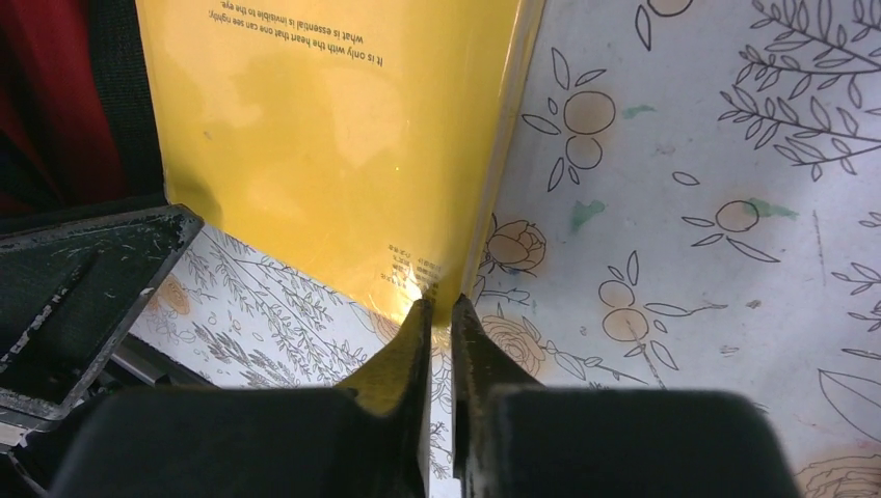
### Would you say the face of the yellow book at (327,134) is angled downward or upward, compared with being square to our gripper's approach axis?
up

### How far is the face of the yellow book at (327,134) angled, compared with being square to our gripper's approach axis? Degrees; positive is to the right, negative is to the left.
-30

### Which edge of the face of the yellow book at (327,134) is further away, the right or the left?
left

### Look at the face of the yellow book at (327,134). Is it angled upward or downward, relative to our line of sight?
down

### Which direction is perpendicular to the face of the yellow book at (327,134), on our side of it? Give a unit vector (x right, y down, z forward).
[-0.48, 0.37, -0.80]

